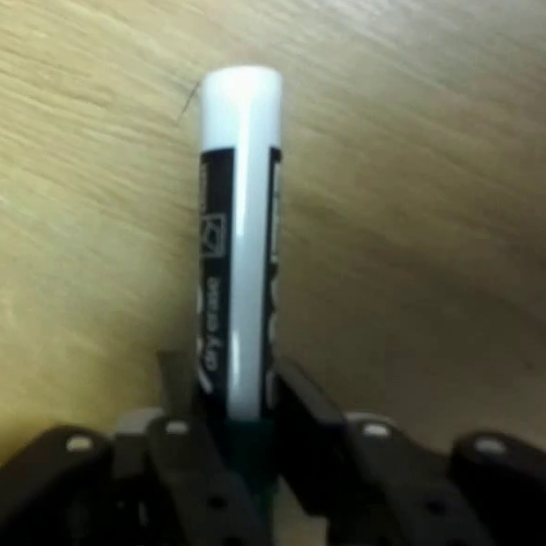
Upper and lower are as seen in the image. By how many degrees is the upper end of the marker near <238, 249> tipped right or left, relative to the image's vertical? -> right by 1°
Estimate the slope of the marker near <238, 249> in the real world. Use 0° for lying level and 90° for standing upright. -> 17°
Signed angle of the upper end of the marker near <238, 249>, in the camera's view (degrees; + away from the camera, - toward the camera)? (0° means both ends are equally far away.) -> 0
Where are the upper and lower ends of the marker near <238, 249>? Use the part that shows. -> <242, 66> and <234, 420>
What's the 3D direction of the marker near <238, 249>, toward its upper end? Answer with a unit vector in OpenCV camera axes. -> [0.01, -1.00, -0.03]
